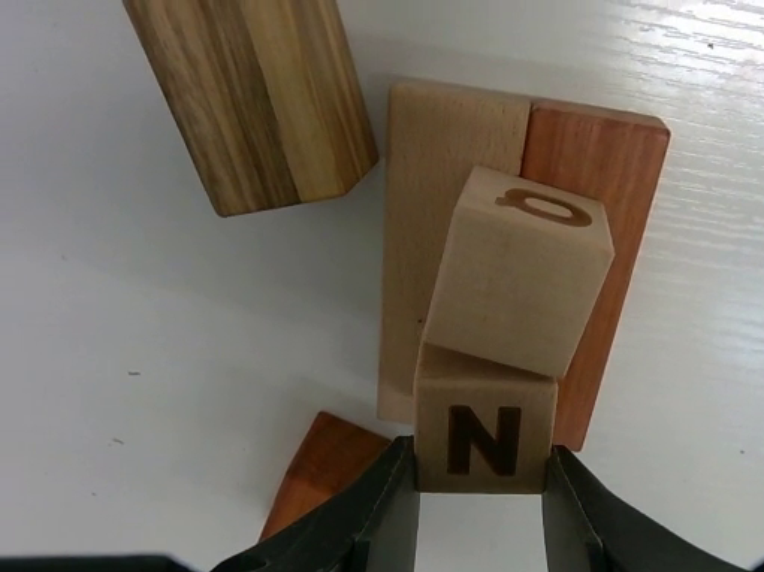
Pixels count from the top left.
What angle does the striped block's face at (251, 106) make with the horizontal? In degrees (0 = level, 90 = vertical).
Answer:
1 deg
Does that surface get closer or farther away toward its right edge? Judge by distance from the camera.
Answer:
closer
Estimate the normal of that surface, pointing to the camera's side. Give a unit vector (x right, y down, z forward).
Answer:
(-0.23, 0.43, -0.87)
